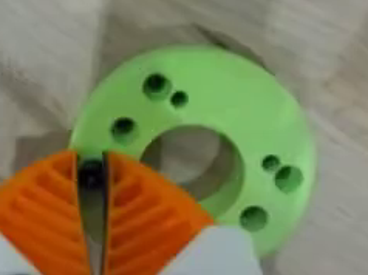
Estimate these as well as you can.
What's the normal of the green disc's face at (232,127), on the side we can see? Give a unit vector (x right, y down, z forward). (0.13, 0.28, -0.95)
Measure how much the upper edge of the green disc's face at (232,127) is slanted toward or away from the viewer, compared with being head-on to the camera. 15 deg toward the viewer.
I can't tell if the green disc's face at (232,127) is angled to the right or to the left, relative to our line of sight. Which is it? To the right.
